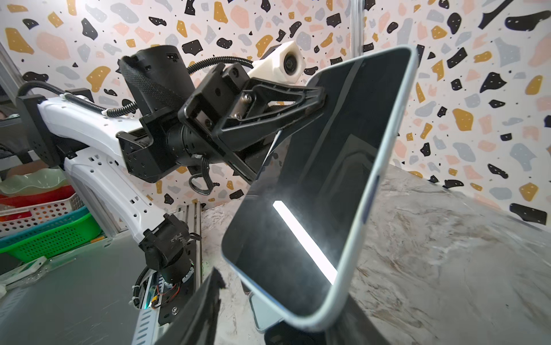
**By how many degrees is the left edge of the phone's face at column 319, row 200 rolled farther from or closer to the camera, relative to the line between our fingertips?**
farther by 36 degrees

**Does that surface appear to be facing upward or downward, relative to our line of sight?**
up

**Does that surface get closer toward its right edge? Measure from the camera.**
yes

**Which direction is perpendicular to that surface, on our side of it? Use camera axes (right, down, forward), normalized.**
[-0.58, -0.55, -0.60]

